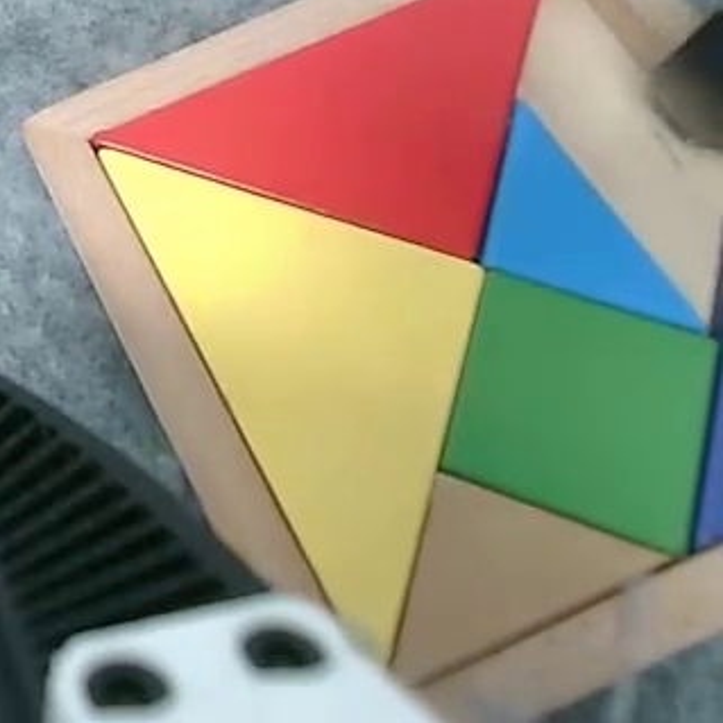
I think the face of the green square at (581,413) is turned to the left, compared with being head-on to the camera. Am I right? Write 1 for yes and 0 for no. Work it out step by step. Normal (right, down, forward): [0.19, -0.24, -0.95]
Result: 0
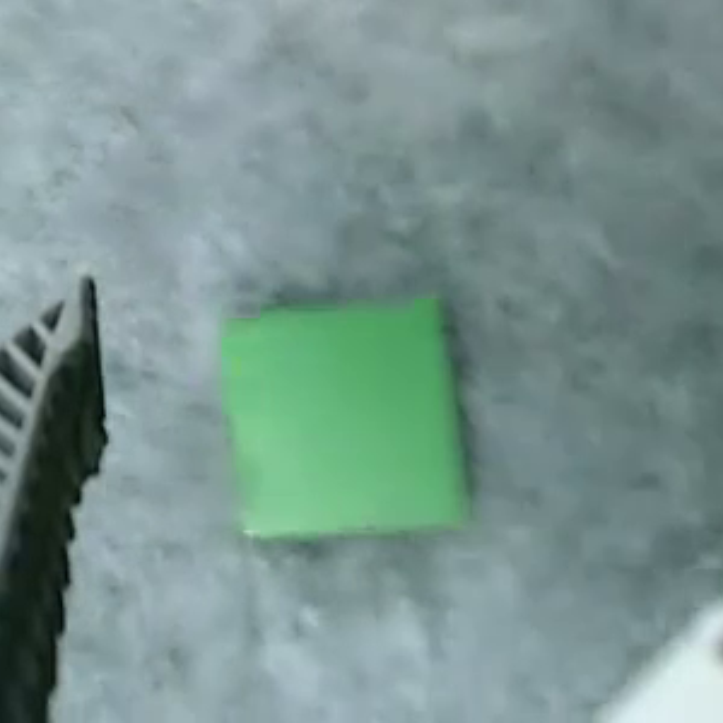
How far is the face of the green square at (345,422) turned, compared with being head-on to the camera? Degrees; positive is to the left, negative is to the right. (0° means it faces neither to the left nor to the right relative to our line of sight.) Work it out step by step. Normal (right, down, forward): [-0.07, 0.10, -0.99]
Result: 5
